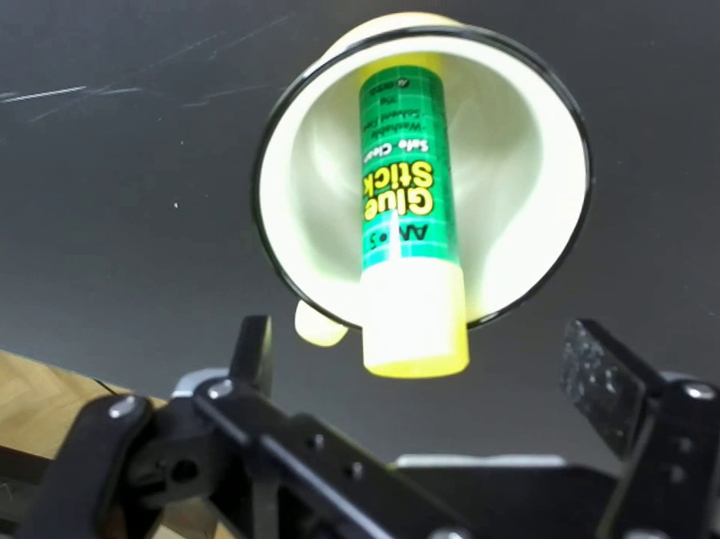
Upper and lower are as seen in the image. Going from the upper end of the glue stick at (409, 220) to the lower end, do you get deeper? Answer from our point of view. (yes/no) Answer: No.
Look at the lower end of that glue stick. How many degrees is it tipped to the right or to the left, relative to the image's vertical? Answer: Right by 3°.
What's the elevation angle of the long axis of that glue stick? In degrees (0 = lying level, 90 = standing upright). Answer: 45°.
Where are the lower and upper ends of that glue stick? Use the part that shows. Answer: (418, 377) and (401, 54)
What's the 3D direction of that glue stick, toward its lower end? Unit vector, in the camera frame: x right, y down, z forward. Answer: [0.03, 0.97, -0.25]
